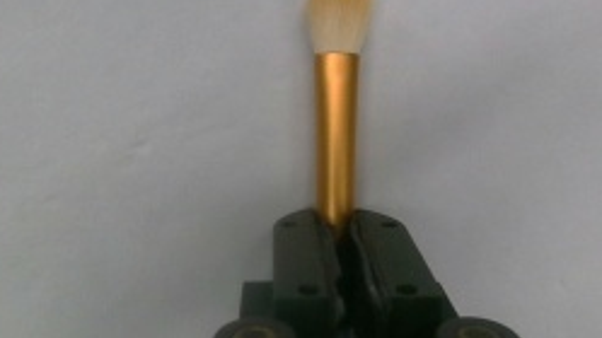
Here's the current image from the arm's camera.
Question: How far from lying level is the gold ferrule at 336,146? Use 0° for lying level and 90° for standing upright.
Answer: 4°

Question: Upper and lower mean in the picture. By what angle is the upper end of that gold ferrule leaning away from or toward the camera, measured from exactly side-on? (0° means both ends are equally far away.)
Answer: 5° toward the camera

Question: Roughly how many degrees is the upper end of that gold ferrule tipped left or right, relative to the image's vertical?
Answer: 1° right

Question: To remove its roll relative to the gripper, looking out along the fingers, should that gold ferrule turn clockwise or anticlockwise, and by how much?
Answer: 0°

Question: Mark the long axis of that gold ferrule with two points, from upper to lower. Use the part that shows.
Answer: 338,53 and 334,235

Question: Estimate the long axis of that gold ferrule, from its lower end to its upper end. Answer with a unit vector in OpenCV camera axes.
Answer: (0.00, -0.99, -0.12)

